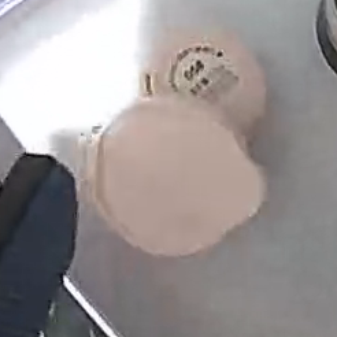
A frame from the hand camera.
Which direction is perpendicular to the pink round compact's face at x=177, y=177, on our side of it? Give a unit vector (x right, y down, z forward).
[-0.12, 0.27, -0.96]
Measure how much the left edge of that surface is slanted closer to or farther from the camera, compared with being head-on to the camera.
6° farther
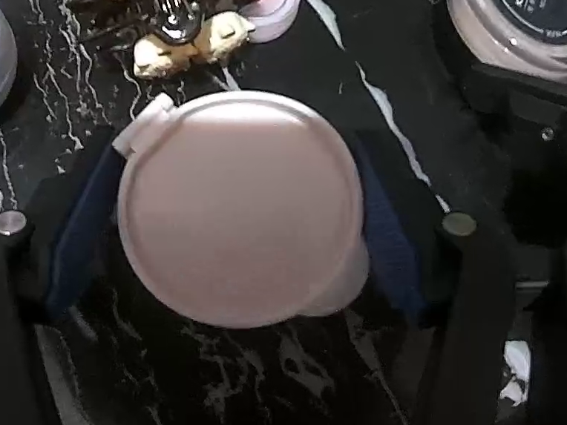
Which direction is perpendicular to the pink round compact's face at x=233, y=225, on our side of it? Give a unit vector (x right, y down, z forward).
[-0.01, -0.18, -0.98]
